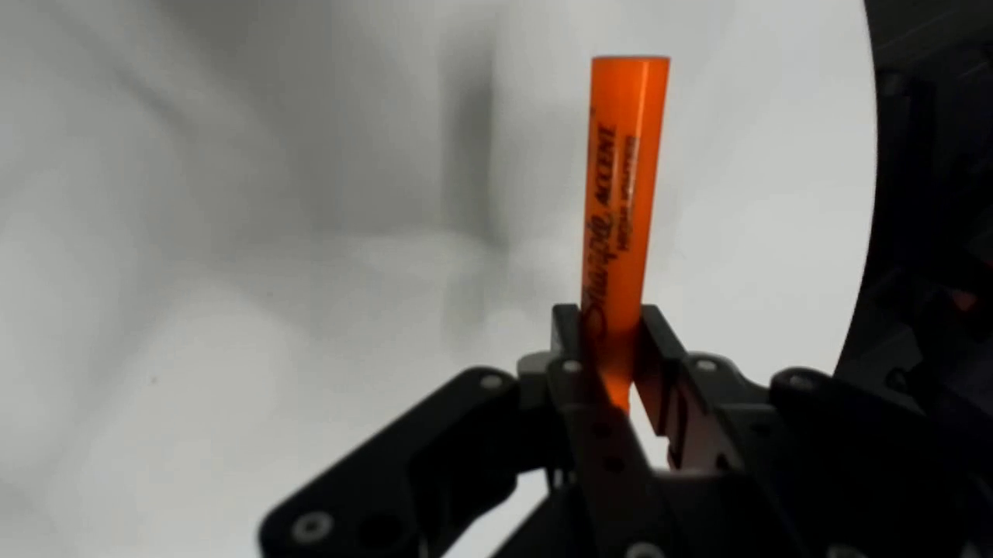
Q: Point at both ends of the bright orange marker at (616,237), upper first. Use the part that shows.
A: (633,56) and (601,408)
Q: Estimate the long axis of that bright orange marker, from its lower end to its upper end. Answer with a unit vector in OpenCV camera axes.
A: [0.00, -0.92, -0.40]
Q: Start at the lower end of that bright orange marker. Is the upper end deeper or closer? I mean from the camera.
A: closer
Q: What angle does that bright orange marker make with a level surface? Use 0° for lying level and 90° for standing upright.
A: 3 deg
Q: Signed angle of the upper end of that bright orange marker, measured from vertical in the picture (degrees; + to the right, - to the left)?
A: 5
